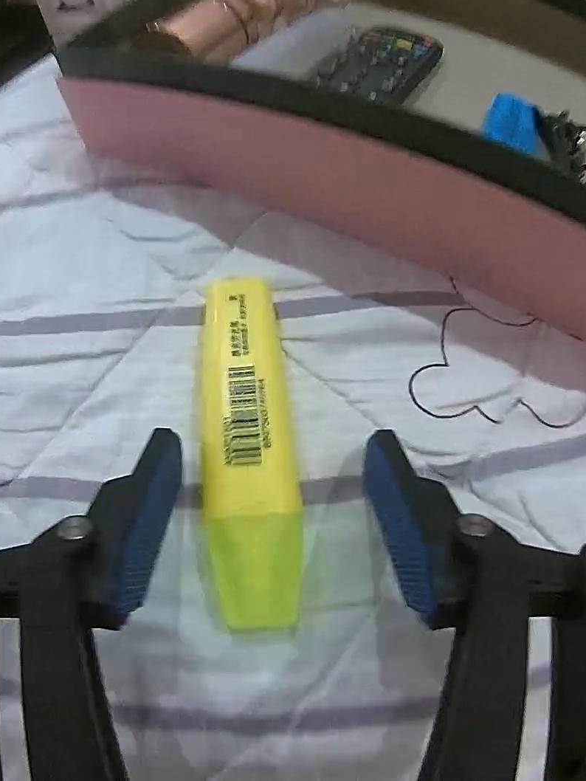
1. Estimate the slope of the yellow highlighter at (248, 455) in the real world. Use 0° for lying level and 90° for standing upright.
2°
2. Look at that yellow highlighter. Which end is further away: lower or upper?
Upper
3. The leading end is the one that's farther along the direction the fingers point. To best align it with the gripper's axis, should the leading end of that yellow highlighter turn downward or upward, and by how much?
Turn it 44° down
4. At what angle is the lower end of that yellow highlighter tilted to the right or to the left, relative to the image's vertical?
5° right
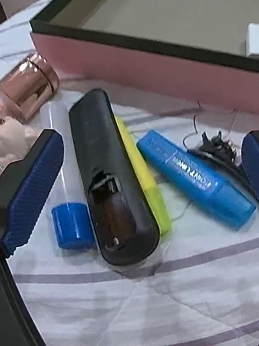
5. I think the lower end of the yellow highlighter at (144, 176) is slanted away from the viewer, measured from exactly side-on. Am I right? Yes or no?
No
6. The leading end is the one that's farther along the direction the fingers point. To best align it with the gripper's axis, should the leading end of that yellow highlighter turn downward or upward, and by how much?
Turn it 25° down
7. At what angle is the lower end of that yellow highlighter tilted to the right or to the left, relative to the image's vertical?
24° right
